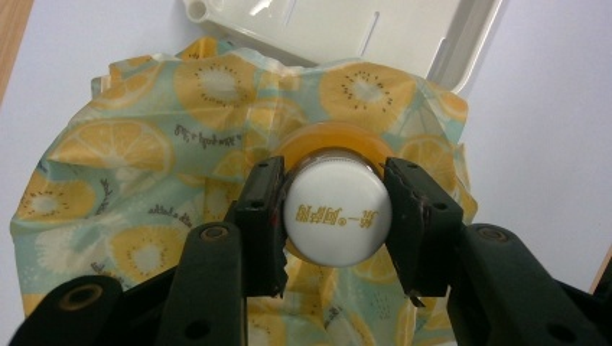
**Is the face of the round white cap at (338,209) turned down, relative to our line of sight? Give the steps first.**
Normal (right, down, forward): x=-0.02, y=0.15, z=-0.99
Result: Yes.

